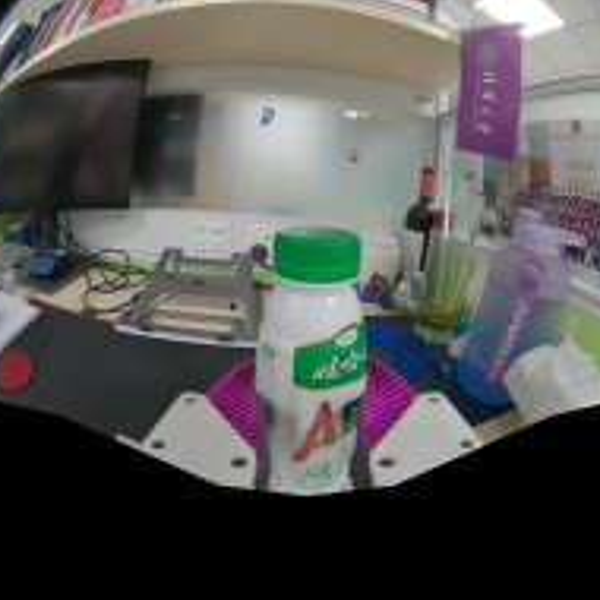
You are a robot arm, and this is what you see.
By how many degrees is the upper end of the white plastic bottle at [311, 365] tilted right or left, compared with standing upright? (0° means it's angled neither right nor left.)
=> 5 degrees left
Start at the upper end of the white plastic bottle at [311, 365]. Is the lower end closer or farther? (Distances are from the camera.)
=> farther
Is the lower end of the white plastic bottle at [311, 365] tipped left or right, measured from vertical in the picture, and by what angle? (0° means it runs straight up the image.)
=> 2 degrees left
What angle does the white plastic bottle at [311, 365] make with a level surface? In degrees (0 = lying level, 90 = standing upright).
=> 79 degrees
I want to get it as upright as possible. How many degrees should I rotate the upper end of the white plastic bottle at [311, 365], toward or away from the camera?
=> turn it 10 degrees toward the camera
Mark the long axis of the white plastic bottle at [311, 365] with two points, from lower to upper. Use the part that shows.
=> [306, 494] and [315, 228]
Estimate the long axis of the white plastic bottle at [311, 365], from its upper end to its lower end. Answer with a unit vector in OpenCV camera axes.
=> [-0.02, 0.97, 0.22]
